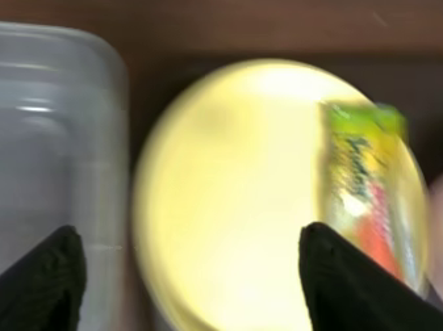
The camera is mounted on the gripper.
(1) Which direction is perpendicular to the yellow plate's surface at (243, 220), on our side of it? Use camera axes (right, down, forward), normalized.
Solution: [0.31, -0.11, -0.94]
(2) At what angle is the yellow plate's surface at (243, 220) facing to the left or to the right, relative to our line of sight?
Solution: 21° right
